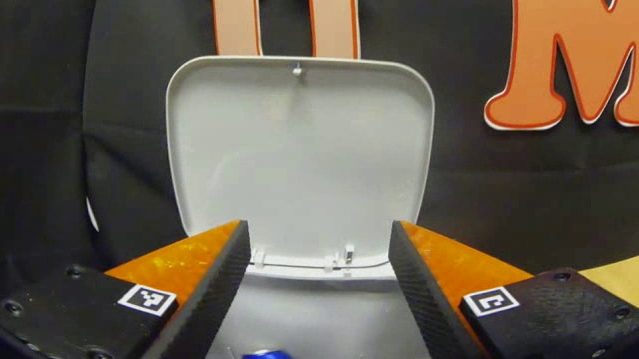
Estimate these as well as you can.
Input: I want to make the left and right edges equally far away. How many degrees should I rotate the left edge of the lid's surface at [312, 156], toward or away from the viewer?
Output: turn it 2 degrees toward the viewer
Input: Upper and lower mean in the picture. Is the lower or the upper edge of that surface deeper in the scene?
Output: lower
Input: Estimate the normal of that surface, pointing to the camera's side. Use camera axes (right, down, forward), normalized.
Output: [-0.01, 0.50, -0.87]
